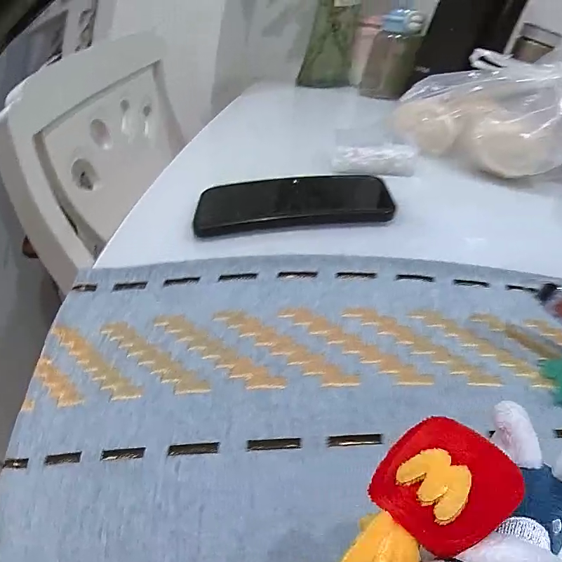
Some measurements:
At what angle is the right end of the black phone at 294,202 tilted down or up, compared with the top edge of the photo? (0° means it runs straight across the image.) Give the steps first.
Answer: Ends: right 396,197; left 193,217
Result: up by 5°
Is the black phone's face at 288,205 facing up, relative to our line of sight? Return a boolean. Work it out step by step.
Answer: Normal (right, down, forward): [-0.04, -0.78, -0.63]
Result: true
